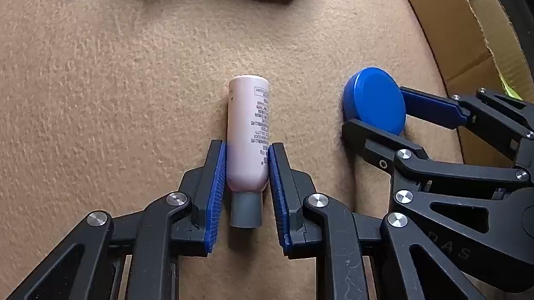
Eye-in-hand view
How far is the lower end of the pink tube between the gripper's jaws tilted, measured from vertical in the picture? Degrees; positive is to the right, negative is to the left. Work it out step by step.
Ends: lower x=245, y=229; upper x=250, y=75
Result: -2

